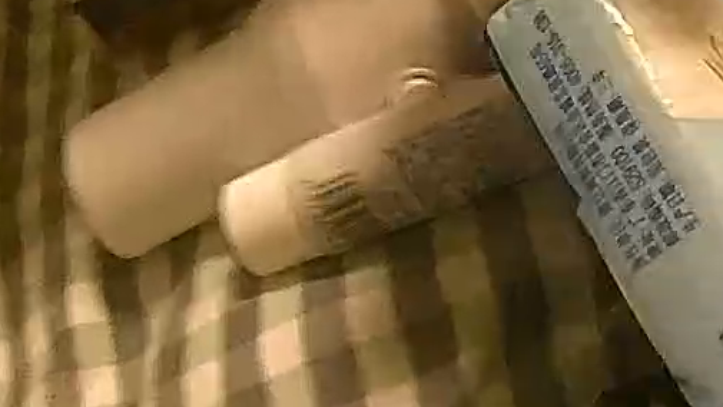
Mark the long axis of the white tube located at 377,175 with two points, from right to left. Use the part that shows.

532,112 and 226,239

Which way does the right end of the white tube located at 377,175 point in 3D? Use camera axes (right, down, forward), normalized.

(0.89, -0.36, -0.28)

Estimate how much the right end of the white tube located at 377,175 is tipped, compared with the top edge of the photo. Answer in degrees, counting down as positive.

-23

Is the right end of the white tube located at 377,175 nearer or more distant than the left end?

nearer

